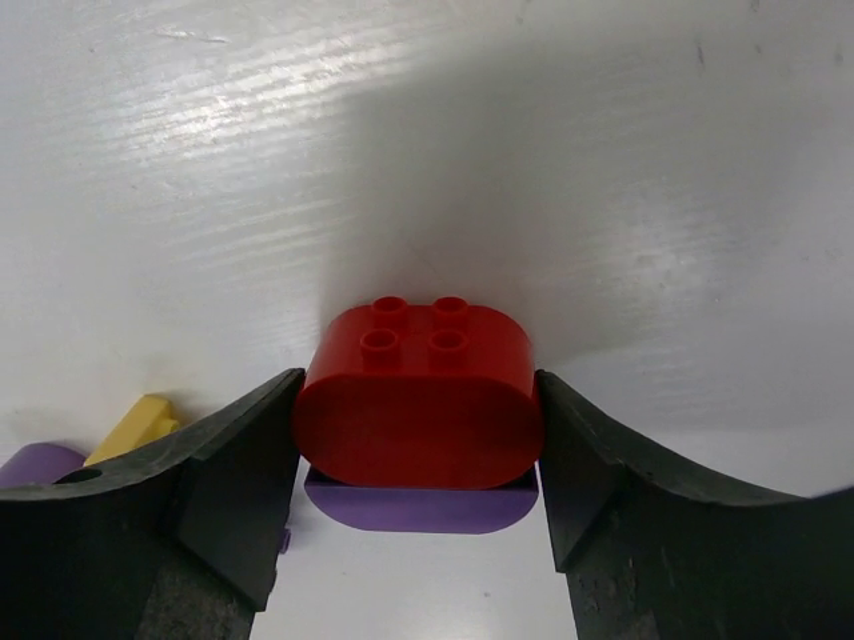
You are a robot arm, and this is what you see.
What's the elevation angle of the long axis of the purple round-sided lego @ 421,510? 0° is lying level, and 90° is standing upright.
0 deg
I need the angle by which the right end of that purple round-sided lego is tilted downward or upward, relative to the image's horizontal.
3 deg down
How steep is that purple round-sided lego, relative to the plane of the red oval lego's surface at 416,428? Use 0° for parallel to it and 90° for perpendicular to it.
0 deg
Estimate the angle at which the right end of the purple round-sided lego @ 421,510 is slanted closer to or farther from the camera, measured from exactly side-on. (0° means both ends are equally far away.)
6 deg closer
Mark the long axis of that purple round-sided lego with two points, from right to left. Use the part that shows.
539,515 and 302,504
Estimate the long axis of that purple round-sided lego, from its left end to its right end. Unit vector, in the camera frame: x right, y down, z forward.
[1.00, 0.02, -0.09]
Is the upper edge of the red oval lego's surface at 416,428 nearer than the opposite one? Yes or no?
yes
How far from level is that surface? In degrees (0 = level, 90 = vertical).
1 deg
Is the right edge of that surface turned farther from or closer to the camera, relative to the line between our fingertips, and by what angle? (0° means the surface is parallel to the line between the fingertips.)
4 deg closer
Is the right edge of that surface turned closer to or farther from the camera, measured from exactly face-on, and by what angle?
8 deg closer
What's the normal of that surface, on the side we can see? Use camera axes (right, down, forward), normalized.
[-0.09, 0.49, -0.87]
